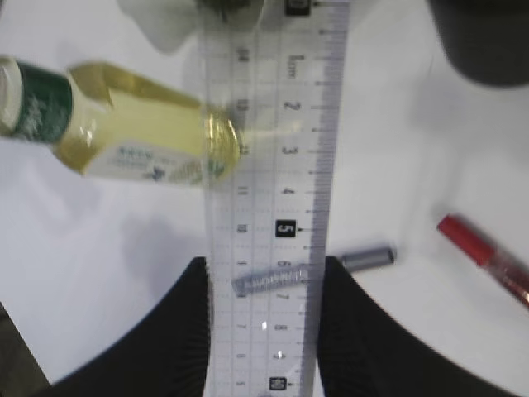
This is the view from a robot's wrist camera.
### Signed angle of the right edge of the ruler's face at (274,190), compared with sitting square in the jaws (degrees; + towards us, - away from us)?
2

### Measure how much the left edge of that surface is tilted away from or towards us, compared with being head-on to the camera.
0 degrees

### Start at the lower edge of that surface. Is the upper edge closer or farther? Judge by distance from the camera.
closer

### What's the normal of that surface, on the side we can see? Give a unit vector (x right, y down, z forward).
[-0.02, 0.42, -0.91]

